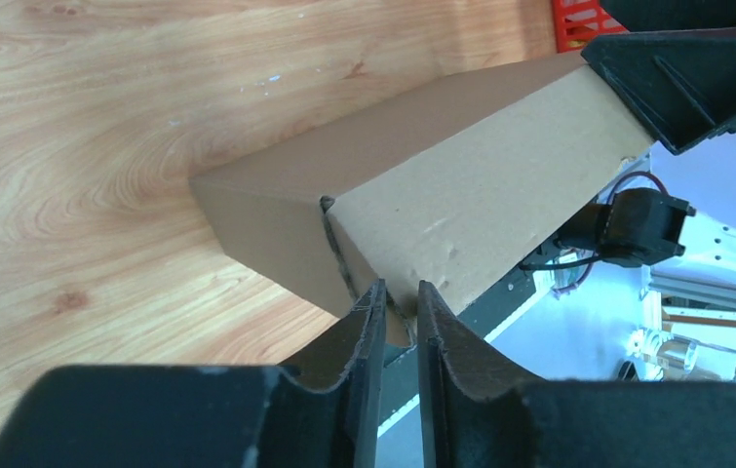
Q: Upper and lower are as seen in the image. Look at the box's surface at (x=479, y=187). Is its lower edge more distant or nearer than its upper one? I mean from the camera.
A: Nearer
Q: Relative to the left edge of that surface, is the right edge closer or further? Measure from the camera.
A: Further
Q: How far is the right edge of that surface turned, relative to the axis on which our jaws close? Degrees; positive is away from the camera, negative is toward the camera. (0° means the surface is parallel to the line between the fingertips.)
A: 21
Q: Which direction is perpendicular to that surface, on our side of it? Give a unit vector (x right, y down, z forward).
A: [0.30, -0.33, -0.89]
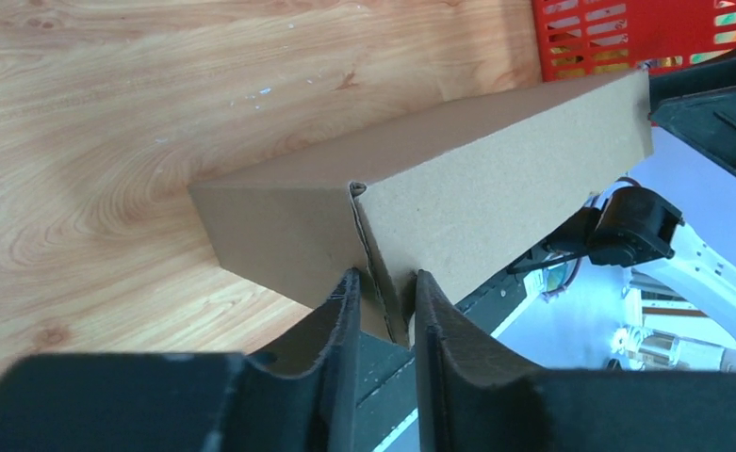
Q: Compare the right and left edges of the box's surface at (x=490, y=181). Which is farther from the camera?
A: Right
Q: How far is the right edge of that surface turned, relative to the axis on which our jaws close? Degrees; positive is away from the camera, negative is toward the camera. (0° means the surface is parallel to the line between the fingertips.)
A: 40
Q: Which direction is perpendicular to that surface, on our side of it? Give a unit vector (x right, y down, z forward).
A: [0.60, 0.03, -0.80]
